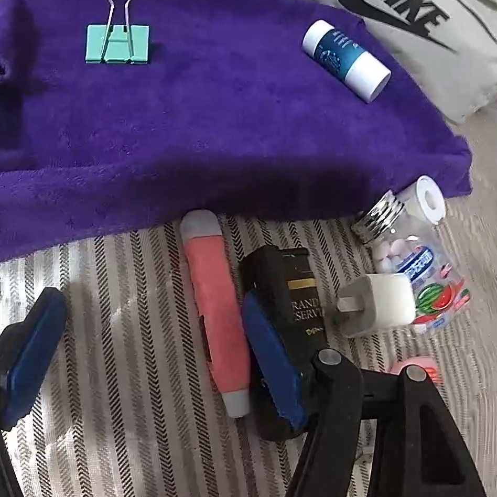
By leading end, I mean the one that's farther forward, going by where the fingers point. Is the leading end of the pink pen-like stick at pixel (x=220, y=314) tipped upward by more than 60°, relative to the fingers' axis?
No
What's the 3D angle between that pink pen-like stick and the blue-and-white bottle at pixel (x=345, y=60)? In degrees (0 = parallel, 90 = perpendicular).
27°
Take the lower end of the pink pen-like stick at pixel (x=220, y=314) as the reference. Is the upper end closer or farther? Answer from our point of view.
Farther
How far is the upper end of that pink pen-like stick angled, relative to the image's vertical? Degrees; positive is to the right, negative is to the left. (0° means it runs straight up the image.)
-11
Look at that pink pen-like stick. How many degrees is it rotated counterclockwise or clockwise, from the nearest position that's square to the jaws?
Counterclockwise by 11°
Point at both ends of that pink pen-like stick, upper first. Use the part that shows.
(x=197, y=210) and (x=239, y=417)
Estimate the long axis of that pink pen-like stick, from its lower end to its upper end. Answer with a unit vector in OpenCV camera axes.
(-0.26, -0.92, 0.31)
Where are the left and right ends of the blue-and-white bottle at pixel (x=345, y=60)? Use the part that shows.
(x=307, y=29) and (x=380, y=93)
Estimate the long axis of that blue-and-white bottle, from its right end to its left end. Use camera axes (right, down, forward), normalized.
(-0.62, -0.78, 0.06)
